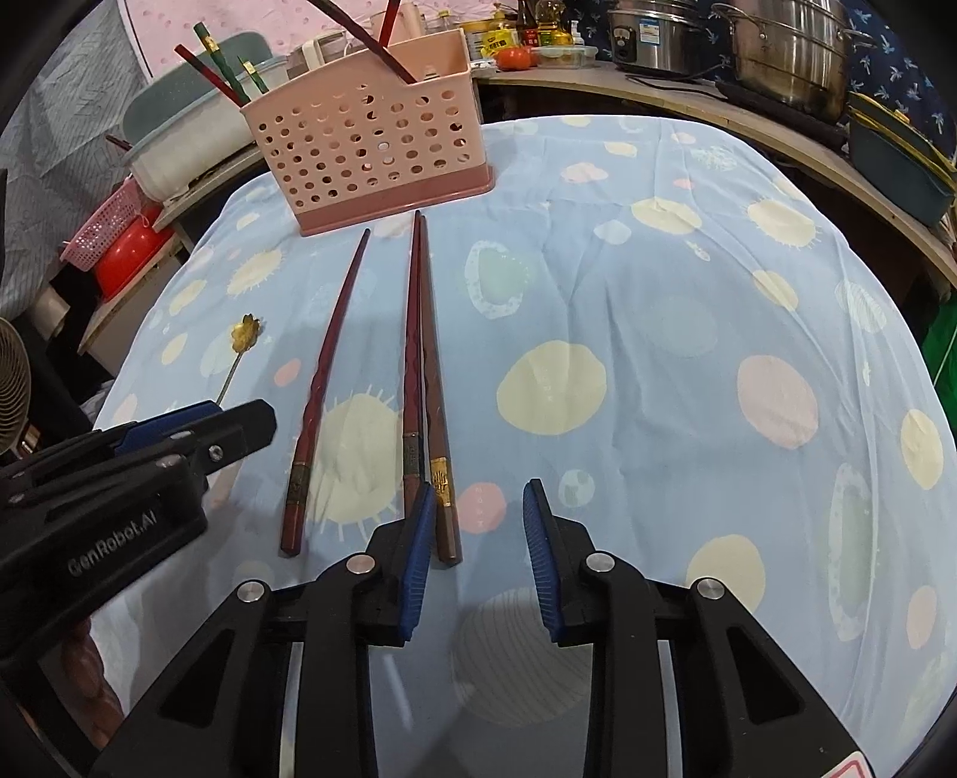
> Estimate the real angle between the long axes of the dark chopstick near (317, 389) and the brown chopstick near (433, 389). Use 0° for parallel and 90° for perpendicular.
5°
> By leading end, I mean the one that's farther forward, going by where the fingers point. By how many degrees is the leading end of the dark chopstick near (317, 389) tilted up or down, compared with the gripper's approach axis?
Up by 39°
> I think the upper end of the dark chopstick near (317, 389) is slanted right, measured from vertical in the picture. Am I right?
Yes
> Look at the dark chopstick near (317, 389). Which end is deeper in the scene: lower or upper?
The upper end
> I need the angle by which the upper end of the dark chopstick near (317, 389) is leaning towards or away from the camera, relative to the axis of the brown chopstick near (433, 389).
Towards the camera by 1°
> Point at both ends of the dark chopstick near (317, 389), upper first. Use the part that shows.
(368, 228) and (289, 555)
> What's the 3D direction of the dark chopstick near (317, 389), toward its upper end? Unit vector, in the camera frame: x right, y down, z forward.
x=-0.06, y=-0.79, z=0.61
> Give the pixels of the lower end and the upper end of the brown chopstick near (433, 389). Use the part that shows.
(451, 564) and (422, 212)
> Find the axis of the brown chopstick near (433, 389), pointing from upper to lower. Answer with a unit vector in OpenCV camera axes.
x=0.14, y=0.79, z=-0.60
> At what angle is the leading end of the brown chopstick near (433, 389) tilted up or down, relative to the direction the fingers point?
Up by 40°
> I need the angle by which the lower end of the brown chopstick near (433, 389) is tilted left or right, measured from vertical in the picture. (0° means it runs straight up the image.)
Right by 5°
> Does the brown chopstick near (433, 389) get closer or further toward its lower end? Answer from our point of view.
Closer
